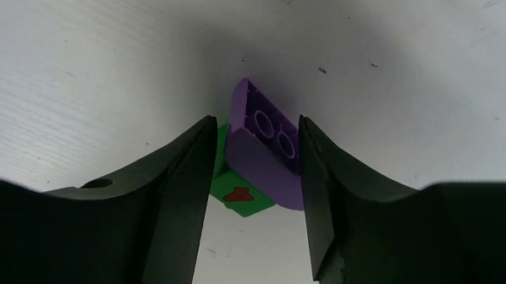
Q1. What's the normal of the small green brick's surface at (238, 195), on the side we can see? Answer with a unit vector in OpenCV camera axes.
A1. x=-0.04, y=0.73, z=-0.68

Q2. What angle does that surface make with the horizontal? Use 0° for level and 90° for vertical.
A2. 0 degrees

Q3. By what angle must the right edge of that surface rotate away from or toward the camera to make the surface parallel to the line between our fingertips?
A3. 0 degrees

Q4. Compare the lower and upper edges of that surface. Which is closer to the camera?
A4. Upper

